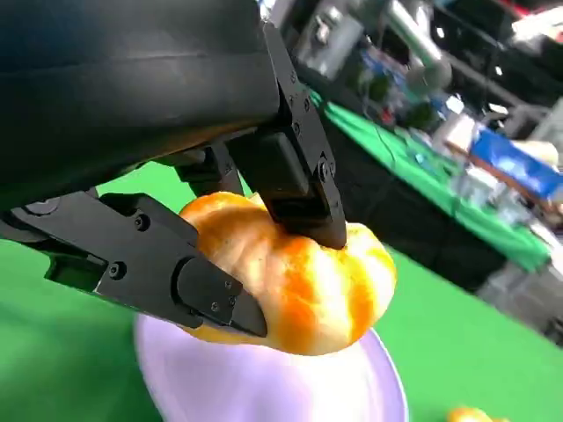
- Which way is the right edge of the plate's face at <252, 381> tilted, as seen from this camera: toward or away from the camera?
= away from the camera
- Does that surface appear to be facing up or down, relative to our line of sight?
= up
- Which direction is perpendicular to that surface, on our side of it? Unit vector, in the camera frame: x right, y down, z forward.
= (0.48, -0.79, -0.39)
